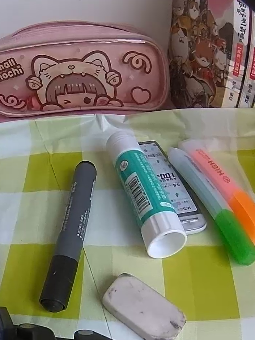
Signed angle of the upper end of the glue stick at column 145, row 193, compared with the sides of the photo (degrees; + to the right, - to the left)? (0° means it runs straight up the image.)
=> -24
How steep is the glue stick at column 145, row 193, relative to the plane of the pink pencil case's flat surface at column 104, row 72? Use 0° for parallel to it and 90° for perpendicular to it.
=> 83 degrees
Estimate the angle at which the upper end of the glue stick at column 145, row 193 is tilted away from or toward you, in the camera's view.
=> 43 degrees away
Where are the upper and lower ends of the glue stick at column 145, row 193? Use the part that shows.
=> column 115, row 133 and column 169, row 256
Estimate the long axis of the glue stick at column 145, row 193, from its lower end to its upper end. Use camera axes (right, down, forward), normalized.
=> (-0.29, -0.63, 0.72)
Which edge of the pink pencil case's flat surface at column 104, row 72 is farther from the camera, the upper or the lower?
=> Lower
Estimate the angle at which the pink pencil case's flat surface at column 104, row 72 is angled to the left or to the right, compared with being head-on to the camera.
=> 11 degrees right
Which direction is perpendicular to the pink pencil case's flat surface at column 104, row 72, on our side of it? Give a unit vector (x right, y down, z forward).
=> (0.19, 0.58, -0.79)
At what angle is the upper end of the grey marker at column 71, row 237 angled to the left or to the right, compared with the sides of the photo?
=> 13 degrees right
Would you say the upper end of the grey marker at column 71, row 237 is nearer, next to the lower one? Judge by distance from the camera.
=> No
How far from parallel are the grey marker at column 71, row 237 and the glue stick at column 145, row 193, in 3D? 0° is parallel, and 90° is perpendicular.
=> 18 degrees
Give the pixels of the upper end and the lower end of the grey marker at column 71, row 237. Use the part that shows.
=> column 86, row 161 and column 51, row 312
